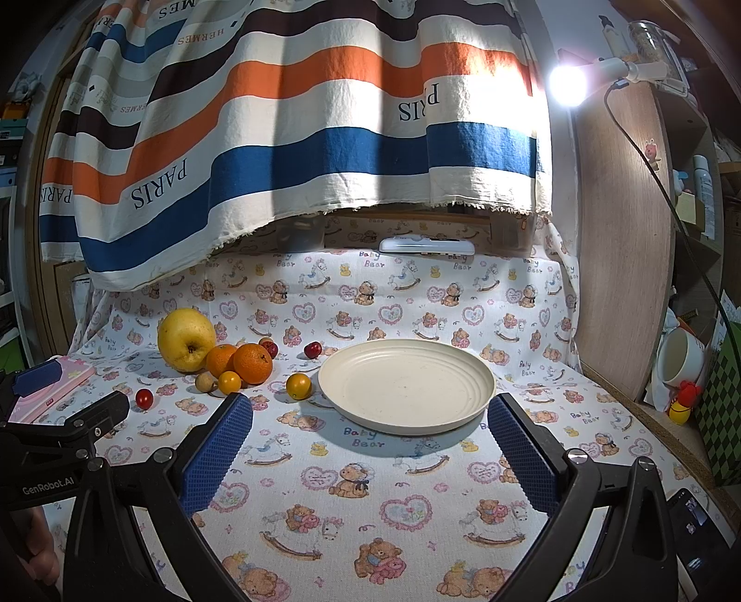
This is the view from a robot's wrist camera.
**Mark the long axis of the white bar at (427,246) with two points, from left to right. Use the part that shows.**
(379,243) and (475,249)

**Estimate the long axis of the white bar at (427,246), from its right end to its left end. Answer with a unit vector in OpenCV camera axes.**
(-0.99, -0.06, 0.15)

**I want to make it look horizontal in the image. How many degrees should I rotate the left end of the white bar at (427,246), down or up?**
turn it 4° down

